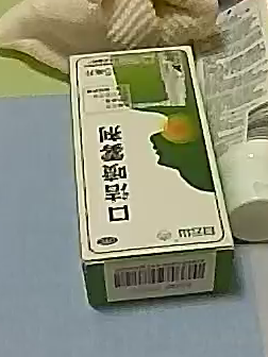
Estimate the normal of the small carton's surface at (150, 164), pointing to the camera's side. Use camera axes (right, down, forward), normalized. [-0.03, -0.65, -0.76]
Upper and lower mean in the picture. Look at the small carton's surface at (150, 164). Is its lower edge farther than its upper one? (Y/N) N
